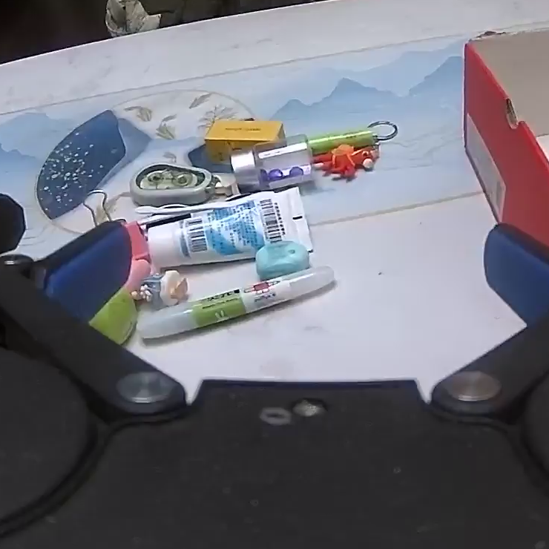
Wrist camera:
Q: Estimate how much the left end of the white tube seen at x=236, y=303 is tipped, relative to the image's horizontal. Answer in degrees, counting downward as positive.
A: 16
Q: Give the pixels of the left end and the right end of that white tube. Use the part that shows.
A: x=138, y=330 and x=333, y=273
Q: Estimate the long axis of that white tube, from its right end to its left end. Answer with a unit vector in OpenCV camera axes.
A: [-0.95, 0.30, -0.05]
